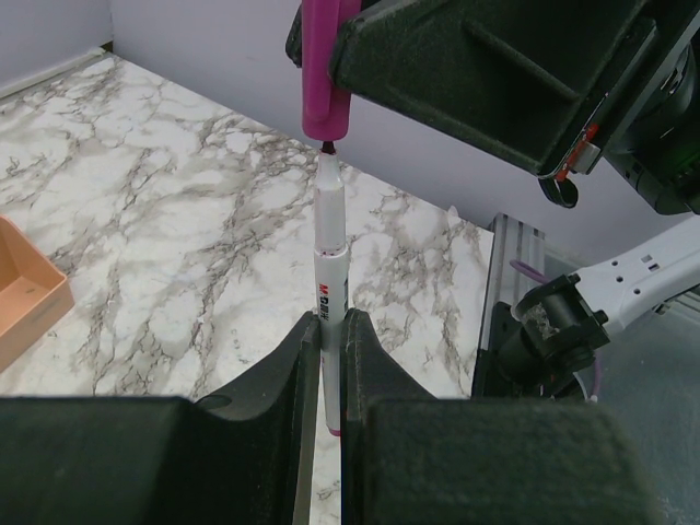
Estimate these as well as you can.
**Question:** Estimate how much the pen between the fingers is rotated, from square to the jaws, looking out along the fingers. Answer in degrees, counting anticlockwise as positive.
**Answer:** -2

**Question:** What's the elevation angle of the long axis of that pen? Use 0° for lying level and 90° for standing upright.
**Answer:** 70 degrees.

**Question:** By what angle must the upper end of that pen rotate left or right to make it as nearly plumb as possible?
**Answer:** Turn it 19 degrees right.

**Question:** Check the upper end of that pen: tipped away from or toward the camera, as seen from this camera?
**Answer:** Toward.

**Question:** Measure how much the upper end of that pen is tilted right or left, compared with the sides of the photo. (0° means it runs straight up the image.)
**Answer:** 0 degrees.

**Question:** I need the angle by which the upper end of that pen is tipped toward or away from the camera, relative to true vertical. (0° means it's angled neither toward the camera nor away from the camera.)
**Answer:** 7 degrees away.

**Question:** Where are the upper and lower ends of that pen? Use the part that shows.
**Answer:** (331, 141) and (331, 436)

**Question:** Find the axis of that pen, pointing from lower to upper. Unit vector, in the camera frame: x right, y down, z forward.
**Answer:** (0.02, -0.82, -0.58)

